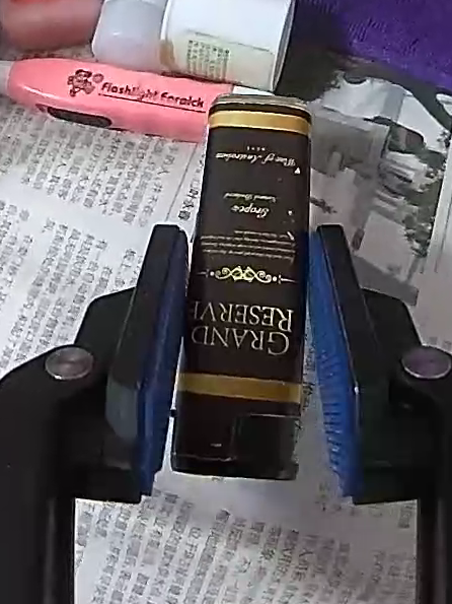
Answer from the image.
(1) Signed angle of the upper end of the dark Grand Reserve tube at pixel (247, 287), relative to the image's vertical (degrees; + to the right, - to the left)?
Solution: 4
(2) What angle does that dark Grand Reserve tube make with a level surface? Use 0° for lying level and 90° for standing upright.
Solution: 3°
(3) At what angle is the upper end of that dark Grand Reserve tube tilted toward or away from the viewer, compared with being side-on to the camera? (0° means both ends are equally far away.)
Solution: 10° away
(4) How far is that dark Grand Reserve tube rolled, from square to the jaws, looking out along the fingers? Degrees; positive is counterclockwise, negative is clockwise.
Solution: -5
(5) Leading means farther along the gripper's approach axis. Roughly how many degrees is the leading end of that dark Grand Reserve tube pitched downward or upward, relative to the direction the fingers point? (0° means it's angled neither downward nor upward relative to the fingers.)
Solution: 47° up
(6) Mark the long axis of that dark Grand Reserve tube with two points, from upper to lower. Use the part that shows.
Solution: (260, 93) and (233, 478)
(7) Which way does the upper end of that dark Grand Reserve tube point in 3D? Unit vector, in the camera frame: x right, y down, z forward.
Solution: x=0.08, y=-0.99, z=0.14
